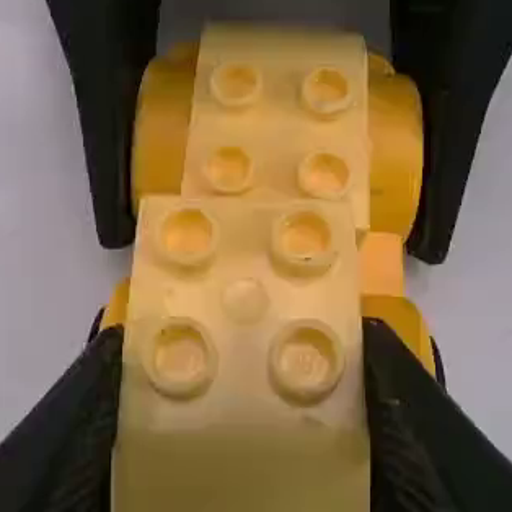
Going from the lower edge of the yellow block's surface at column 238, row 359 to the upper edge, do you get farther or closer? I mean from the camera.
Farther

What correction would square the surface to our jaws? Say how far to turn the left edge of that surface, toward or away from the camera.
Turn it 1° toward the camera

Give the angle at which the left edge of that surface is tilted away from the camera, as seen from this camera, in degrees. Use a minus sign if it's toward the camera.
1

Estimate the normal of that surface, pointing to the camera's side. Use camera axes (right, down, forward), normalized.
[0.00, -0.36, -0.93]

